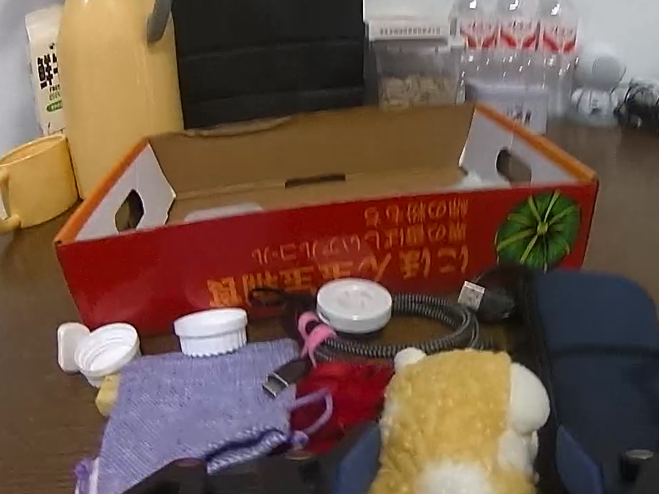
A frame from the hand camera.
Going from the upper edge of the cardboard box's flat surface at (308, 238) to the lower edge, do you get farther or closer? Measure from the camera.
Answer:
farther
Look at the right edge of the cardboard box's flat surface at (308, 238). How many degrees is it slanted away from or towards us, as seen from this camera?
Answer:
away by 4 degrees
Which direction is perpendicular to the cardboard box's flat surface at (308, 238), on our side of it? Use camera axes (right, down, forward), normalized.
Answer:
x=0.10, y=0.48, z=-0.87
